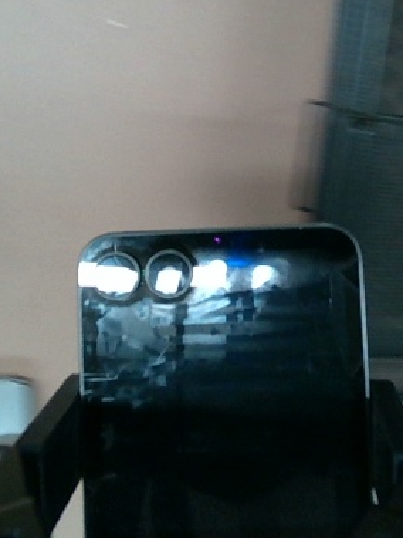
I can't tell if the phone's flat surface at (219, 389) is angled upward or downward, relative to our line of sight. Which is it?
Down.
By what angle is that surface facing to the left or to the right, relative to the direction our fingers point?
0 degrees.
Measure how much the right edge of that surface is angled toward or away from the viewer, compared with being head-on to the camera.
Toward by 5 degrees.
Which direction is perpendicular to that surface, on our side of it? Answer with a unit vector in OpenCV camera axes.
(-0.12, 0.09, -0.99)
